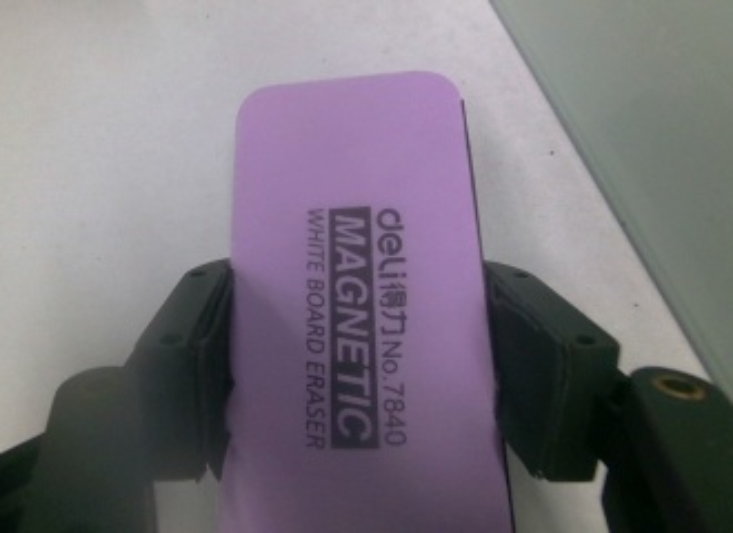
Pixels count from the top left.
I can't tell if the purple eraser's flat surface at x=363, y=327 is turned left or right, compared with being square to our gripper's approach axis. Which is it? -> Left
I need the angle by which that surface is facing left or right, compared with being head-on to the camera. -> 3° left
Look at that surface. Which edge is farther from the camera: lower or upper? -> Upper
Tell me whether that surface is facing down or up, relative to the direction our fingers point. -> Up
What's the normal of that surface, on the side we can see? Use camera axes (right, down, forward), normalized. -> (-0.04, -0.31, -0.95)
